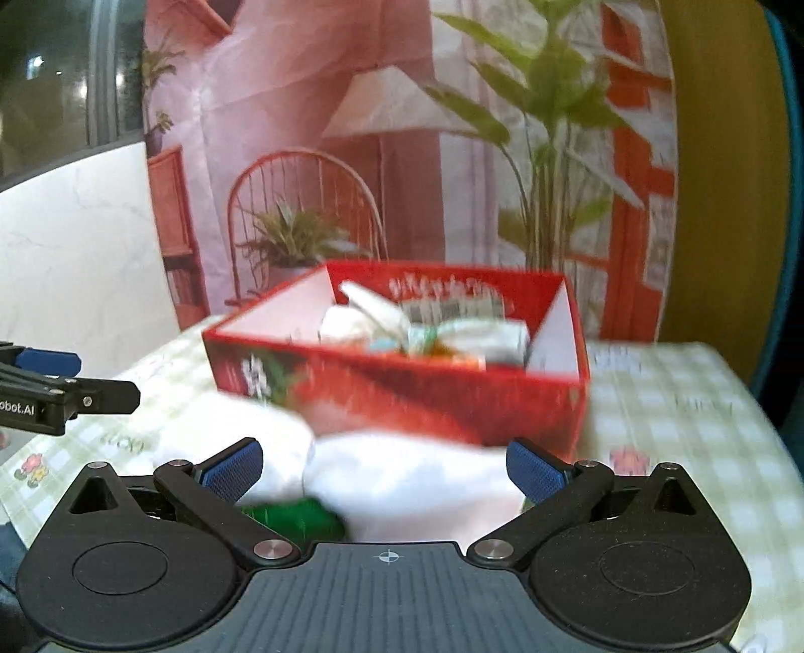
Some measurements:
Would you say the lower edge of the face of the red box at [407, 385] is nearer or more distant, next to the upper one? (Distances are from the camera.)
More distant

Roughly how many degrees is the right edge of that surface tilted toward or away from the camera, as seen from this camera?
Toward by 23 degrees

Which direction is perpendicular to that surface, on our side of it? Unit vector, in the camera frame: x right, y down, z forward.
(-0.36, 0.36, -0.86)

